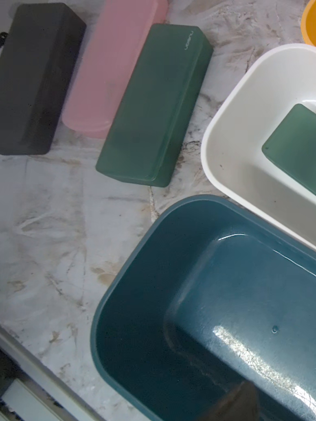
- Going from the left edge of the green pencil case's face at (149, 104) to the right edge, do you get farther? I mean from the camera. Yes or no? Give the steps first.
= Normal (right, down, forward): (-0.63, -0.31, -0.71)
Result: no
